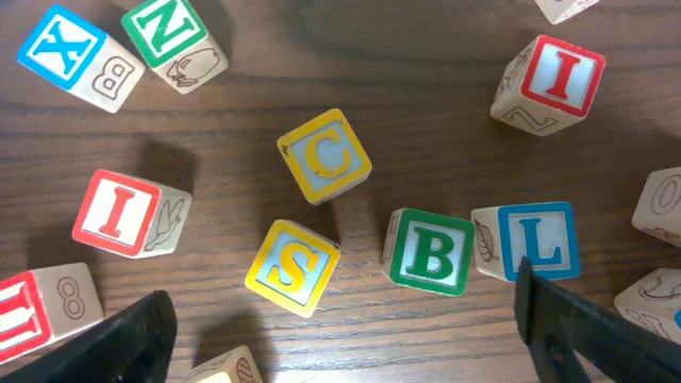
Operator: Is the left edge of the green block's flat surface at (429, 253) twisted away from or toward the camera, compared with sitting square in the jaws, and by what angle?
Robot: Away from the camera by 1 degree.
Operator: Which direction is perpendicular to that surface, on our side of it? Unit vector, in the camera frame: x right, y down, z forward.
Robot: x=-0.02, y=-0.10, z=-0.99
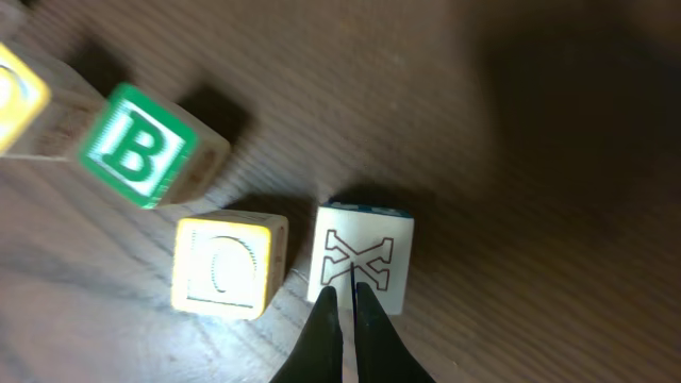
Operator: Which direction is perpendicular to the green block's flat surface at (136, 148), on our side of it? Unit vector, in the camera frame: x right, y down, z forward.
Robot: x=-0.01, y=0.03, z=-1.00
